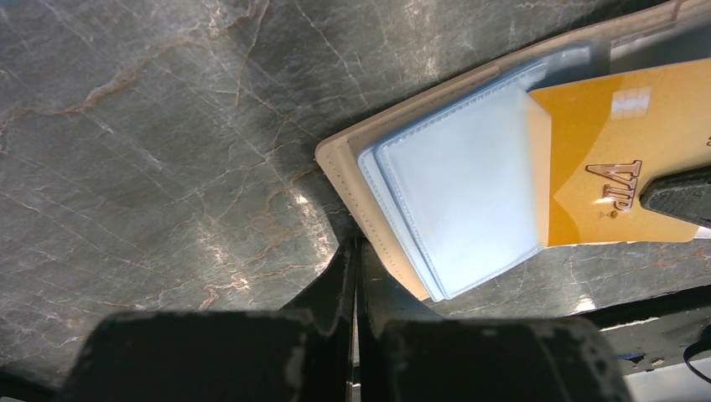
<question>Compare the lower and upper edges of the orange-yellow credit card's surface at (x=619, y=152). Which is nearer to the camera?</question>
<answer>The upper edge</answer>
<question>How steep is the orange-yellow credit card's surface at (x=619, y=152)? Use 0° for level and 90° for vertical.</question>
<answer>20 degrees</answer>
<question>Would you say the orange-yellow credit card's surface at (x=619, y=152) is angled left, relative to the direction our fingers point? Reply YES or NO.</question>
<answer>YES</answer>
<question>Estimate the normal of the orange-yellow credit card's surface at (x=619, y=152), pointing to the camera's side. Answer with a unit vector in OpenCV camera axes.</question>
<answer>[-0.22, 0.72, -0.66]</answer>
